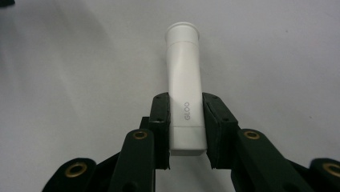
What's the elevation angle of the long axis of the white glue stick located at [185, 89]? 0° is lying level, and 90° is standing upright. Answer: 2°
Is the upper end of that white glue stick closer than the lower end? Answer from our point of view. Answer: nope
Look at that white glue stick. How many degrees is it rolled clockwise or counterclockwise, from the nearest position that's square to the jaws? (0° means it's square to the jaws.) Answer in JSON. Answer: {"direction": "counterclockwise", "degrees": 1}
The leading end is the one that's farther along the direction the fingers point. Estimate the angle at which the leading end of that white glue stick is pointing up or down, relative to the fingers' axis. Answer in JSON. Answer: {"direction": "up", "degrees": 48}
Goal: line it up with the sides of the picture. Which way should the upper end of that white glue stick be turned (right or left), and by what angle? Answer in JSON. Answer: {"turn": "right", "degrees": 3}
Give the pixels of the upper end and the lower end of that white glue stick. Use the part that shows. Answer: [181, 22] and [188, 155]
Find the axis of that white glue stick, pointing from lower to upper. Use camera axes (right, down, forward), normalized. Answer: [-0.01, -0.91, 0.41]
